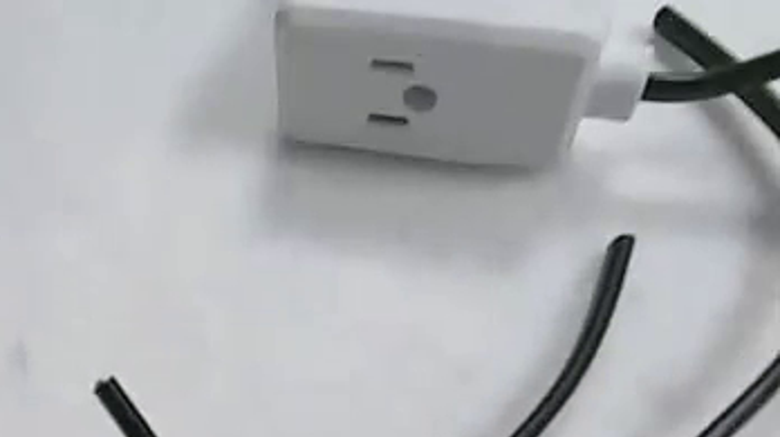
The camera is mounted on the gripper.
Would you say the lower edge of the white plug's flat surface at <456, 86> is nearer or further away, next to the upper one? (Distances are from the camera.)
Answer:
further away
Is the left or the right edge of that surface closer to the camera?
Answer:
right
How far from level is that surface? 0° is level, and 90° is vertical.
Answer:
80 degrees
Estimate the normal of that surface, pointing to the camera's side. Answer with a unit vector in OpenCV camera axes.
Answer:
[-0.17, 0.70, -0.69]
